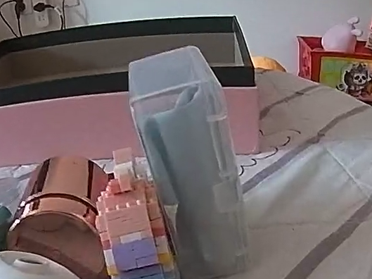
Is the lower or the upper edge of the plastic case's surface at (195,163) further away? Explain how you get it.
Normal (right, down, forward): [0.00, 0.33, -0.94]
Result: the lower edge
